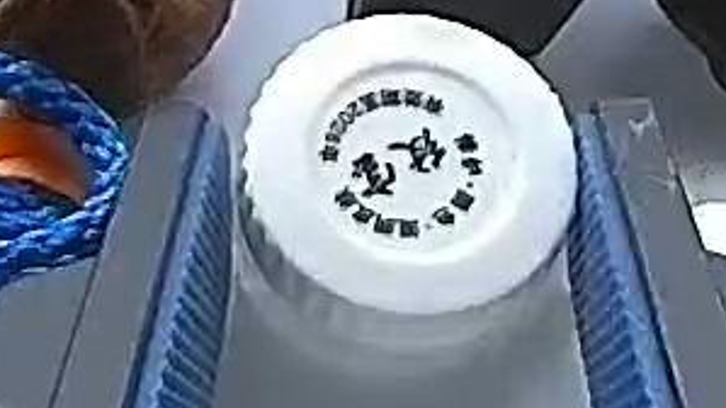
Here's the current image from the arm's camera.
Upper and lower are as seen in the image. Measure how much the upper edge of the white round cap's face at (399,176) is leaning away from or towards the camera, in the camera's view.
away by 26 degrees
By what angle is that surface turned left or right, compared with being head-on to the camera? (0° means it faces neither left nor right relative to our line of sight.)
right by 9 degrees
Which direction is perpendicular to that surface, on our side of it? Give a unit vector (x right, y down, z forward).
(0.12, -0.41, -0.90)
